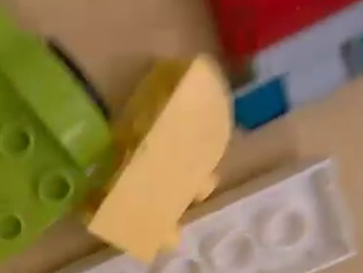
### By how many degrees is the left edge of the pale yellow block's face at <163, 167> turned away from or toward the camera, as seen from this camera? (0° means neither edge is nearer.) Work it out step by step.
Normal (right, down, forward): [0.33, 0.12, -0.94]
Result: 18 deg toward the camera

